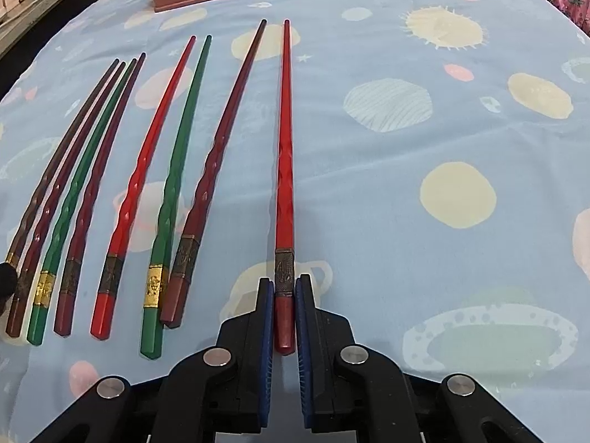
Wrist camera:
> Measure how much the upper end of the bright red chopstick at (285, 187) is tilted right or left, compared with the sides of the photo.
0°
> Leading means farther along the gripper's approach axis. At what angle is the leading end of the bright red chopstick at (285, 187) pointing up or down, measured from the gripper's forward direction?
40° up
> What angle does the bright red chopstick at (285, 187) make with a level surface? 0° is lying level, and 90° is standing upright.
1°
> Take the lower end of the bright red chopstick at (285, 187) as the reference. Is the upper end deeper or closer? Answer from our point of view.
deeper
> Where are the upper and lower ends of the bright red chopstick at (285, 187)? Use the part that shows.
(286, 19) and (283, 355)
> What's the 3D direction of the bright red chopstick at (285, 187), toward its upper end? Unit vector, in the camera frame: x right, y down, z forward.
(-0.01, -0.85, 0.53)
